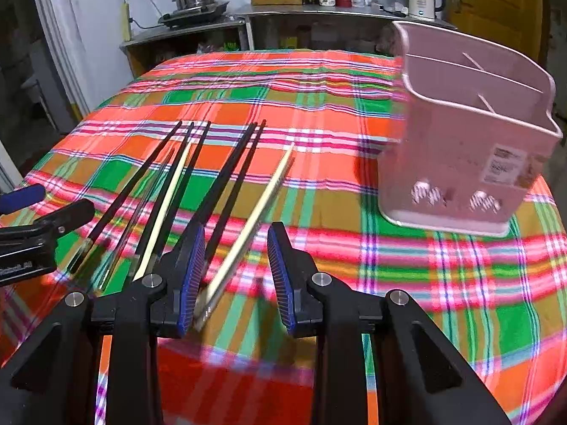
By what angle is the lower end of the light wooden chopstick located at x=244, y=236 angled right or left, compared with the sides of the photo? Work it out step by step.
Ends: lower x=191, y=326; upper x=293, y=143
Result: 29° left
